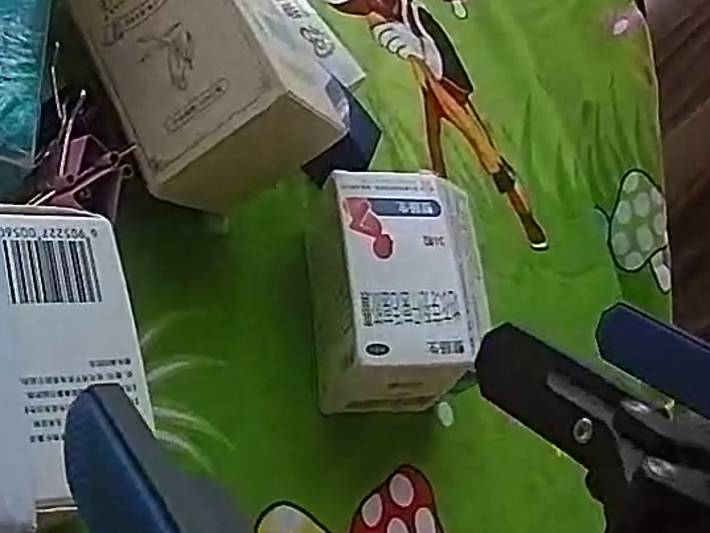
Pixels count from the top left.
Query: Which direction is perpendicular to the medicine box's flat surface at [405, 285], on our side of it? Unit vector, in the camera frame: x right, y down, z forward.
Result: [0.33, -0.47, -0.82]
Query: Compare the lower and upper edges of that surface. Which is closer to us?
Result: The lower edge
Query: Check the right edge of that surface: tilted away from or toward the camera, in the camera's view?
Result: Away from the camera
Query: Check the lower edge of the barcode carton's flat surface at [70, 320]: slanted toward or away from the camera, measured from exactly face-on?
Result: Toward the camera
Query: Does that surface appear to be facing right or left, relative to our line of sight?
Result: Right
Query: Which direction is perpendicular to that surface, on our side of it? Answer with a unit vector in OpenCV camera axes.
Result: [0.67, -0.42, -0.61]
